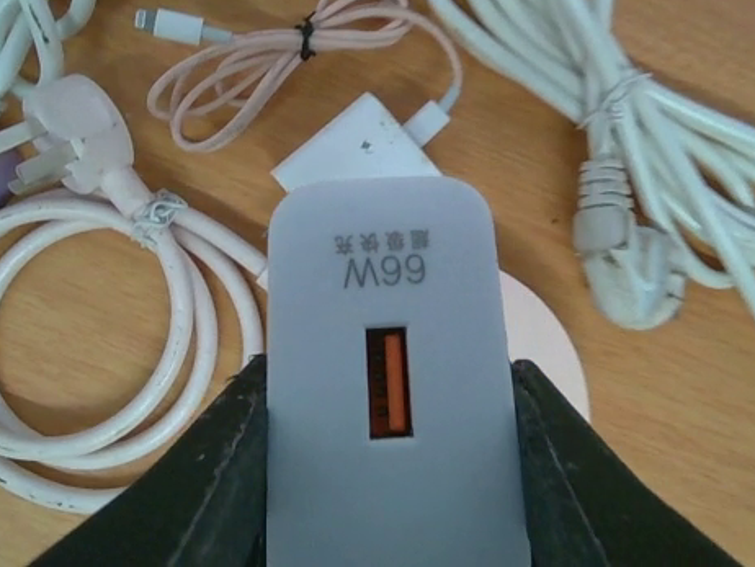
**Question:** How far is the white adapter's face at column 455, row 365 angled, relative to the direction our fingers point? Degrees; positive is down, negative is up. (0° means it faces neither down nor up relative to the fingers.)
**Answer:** -42

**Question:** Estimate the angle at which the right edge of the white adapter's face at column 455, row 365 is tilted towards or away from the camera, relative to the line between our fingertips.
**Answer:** away by 1 degree

